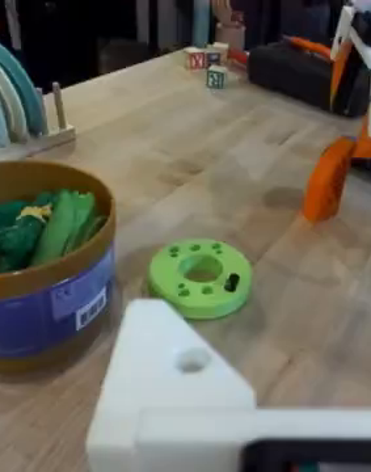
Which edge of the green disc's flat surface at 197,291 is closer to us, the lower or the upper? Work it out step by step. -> Normal (right, down, forward): [0.03, -0.80, -0.59]
Result: Lower.
